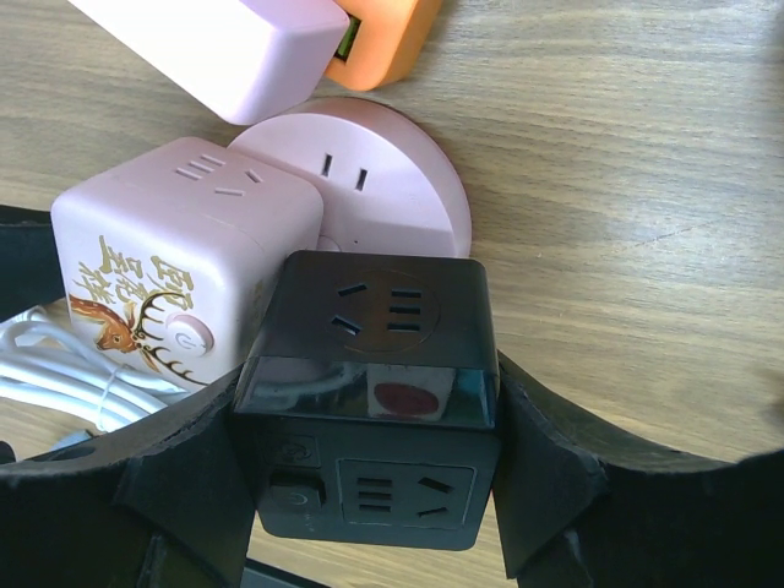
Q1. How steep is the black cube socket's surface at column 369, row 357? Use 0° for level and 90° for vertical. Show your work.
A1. Normal (right, down, forward): x=0.00, y=-0.73, z=-0.68
Up: x=-0.29, y=0.50, z=-0.81
Result: 79°

